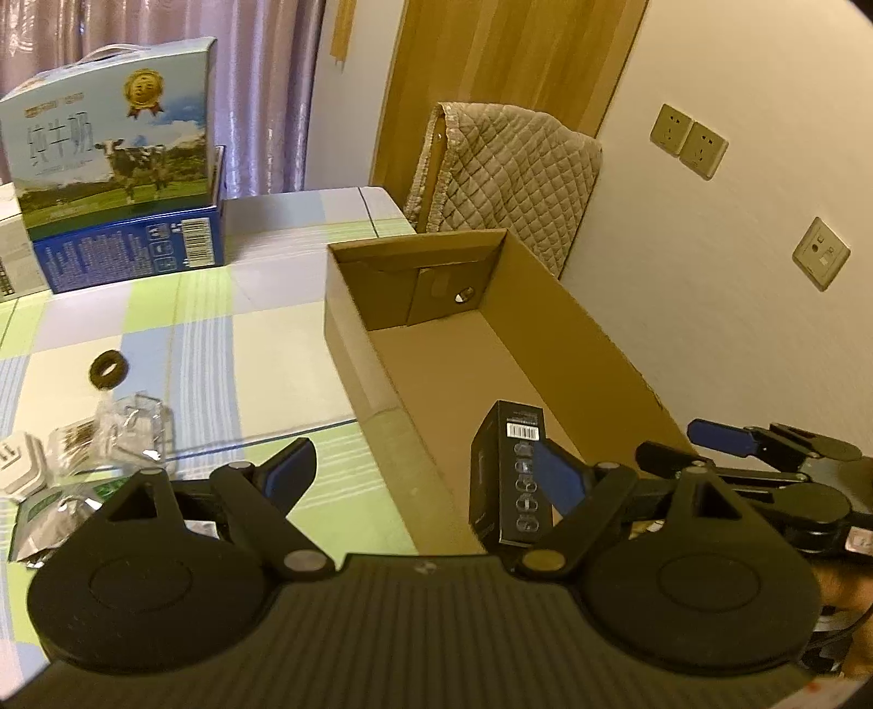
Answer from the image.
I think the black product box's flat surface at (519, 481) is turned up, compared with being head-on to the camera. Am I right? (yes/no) yes
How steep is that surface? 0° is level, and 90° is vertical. 2°
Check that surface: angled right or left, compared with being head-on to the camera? right
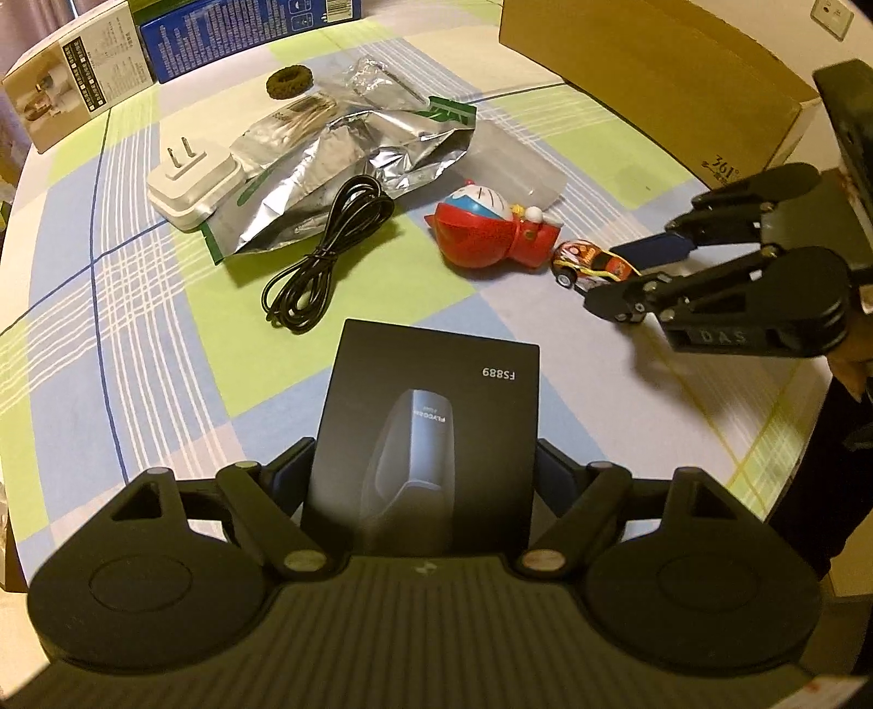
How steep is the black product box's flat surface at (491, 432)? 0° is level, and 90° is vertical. 1°
